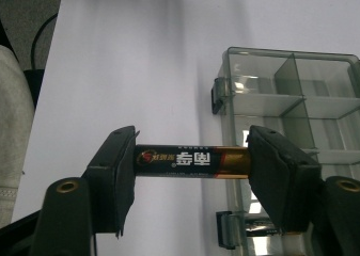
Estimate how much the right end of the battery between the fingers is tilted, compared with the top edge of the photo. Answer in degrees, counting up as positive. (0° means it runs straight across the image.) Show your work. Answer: Ends: right <250, 165>; left <133, 160>
Result: -2
